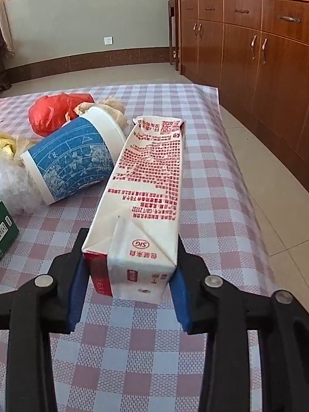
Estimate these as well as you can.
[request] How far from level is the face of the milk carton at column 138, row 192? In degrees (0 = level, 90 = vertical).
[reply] 1 deg
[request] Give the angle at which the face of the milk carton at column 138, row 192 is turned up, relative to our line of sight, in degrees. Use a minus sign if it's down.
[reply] 49
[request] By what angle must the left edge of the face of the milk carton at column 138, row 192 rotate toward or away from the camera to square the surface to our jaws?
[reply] turn it toward the camera by 5 deg
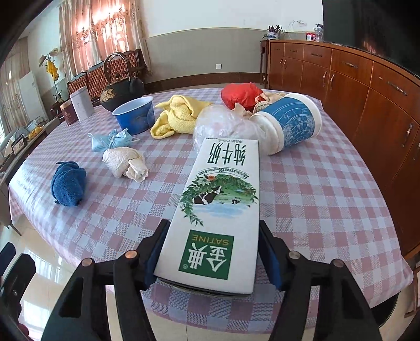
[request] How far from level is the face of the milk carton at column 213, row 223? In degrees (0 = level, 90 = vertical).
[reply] 1 deg
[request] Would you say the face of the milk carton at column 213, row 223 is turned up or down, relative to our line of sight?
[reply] up
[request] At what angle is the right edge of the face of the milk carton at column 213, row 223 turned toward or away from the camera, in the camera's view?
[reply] toward the camera by 4 deg
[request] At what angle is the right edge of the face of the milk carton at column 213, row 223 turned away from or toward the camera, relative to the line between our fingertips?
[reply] toward the camera by 4 deg
